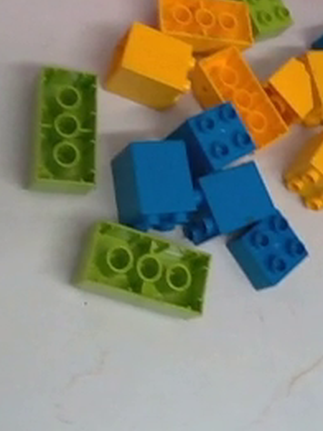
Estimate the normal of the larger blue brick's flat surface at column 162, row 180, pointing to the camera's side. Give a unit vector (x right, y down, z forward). (0.36, -0.22, -0.91)
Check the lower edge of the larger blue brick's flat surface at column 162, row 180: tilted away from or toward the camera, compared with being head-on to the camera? toward
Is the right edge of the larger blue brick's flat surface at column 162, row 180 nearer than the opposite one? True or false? false
